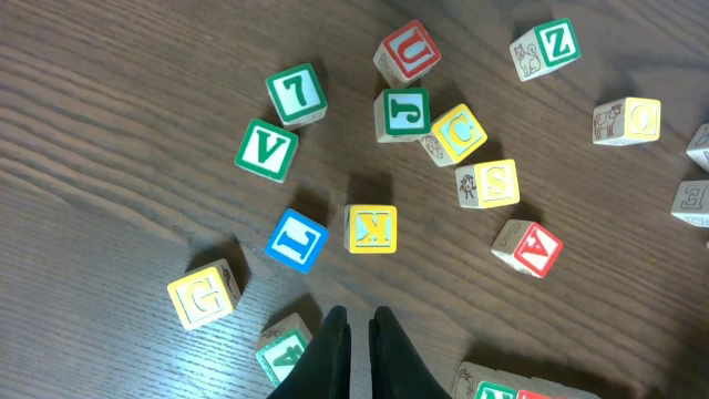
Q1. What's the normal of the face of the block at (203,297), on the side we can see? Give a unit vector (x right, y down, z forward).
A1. x=0.15, y=-0.02, z=-0.99

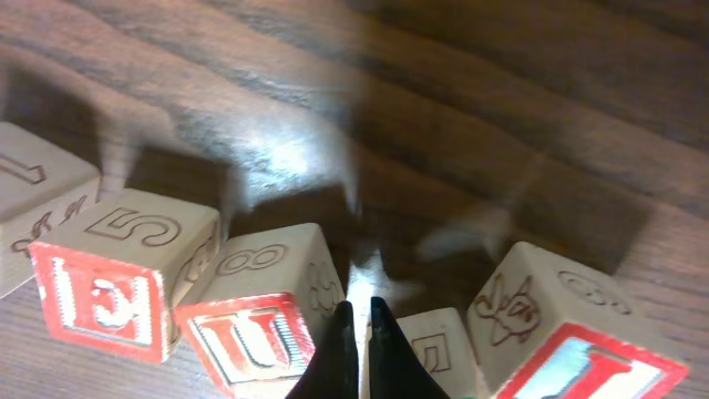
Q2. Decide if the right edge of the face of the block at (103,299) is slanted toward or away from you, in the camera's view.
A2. Toward

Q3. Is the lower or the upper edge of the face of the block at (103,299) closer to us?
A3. Upper

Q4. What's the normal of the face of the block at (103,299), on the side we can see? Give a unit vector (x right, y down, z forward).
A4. x=-0.09, y=0.40, z=-0.91

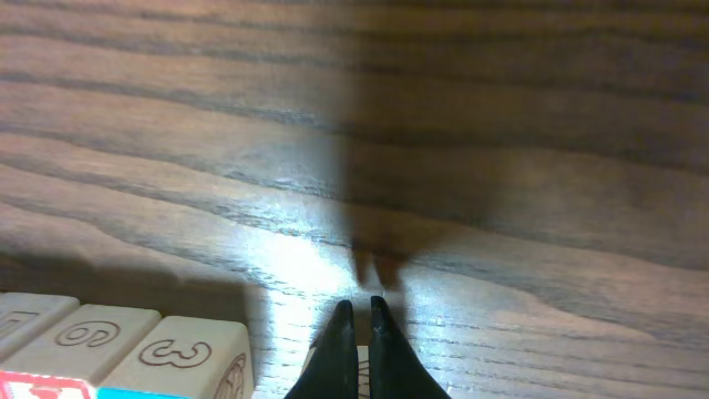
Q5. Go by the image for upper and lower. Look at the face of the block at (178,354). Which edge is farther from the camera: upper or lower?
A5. Upper

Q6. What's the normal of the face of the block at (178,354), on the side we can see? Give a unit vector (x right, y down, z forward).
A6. x=0.01, y=-0.95, z=-0.32

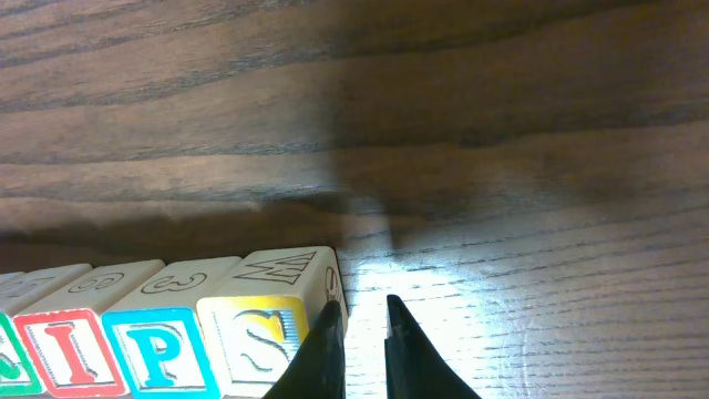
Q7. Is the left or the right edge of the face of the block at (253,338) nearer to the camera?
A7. Right

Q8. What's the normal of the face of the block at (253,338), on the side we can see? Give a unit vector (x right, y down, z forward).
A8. x=-0.16, y=0.23, z=-0.96

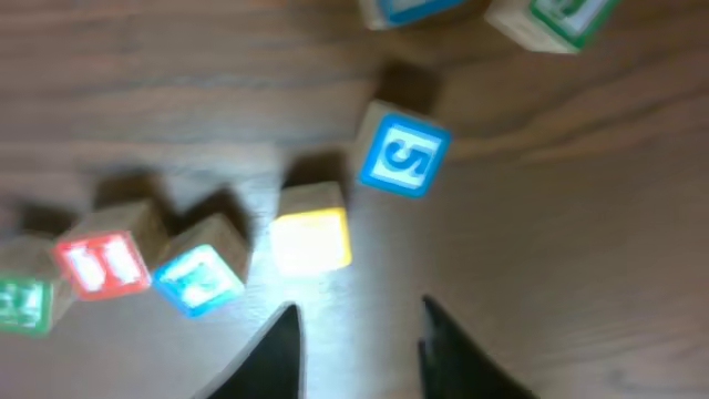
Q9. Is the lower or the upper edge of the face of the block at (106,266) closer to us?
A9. Upper

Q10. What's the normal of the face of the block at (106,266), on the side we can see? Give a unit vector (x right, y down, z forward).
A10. x=0.14, y=0.40, z=-0.91

